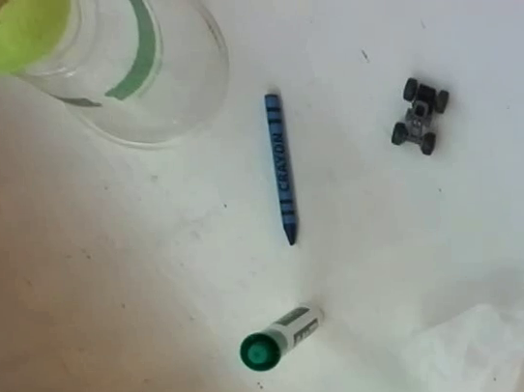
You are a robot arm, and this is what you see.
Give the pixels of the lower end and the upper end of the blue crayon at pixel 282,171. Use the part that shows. 293,244 and 272,94
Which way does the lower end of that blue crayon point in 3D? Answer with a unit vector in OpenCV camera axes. (0.10, 0.99, -0.06)
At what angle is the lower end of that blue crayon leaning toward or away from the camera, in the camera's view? Toward by 5 deg
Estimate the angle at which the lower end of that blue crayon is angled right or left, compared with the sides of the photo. Right by 8 deg
